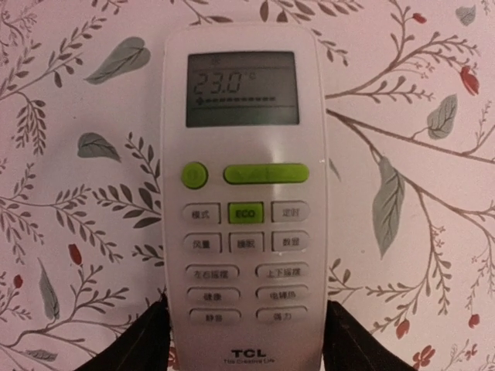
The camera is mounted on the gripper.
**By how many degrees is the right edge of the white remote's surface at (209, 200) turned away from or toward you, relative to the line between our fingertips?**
1° away from me.

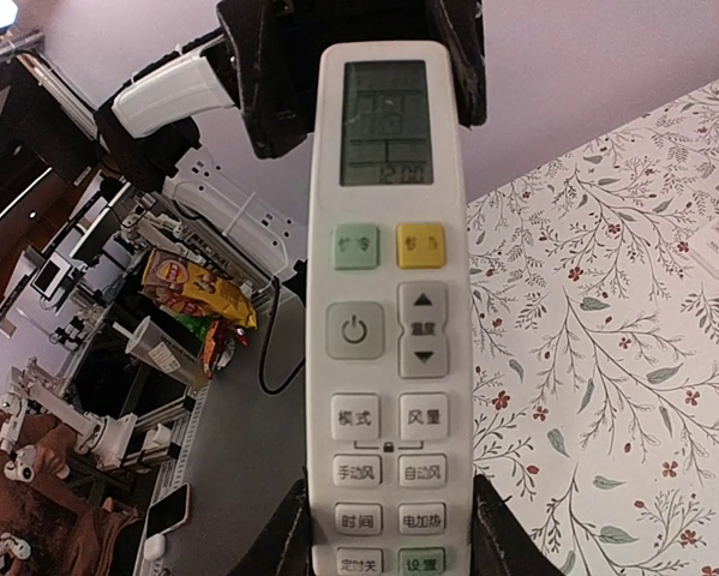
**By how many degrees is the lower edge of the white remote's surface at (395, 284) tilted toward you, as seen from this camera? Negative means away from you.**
10

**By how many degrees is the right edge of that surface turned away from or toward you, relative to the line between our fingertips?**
1° toward me.

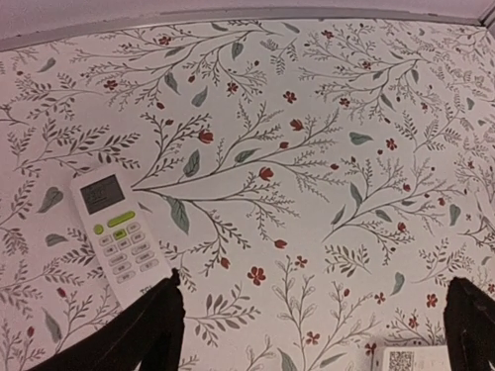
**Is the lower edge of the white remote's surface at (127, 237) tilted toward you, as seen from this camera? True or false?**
True.

